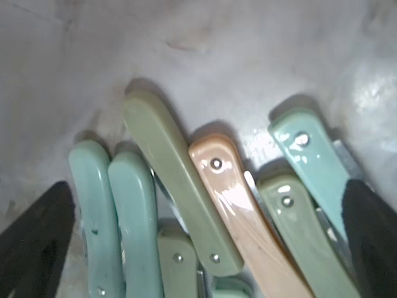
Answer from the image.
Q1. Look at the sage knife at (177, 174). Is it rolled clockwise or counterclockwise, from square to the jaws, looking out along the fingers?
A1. counterclockwise

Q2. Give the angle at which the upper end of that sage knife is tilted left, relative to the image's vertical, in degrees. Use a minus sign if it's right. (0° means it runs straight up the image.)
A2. 27

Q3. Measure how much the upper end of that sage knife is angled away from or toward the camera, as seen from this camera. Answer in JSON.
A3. {"direction": "toward", "degrees": 24}

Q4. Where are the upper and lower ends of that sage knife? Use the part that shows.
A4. (132, 86) and (231, 280)

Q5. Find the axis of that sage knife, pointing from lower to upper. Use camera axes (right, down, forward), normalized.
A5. x=-0.47, y=-0.81, z=-0.36

